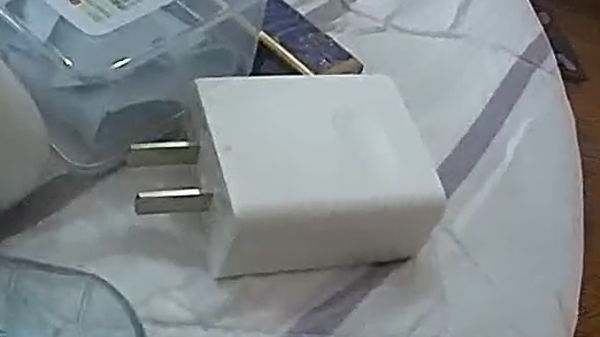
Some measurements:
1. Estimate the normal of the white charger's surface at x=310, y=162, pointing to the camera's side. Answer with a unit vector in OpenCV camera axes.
[0.29, -0.62, -0.73]
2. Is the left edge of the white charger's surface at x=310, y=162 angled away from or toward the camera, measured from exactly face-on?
Toward
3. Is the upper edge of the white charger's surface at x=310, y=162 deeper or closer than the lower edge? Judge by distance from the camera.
Deeper
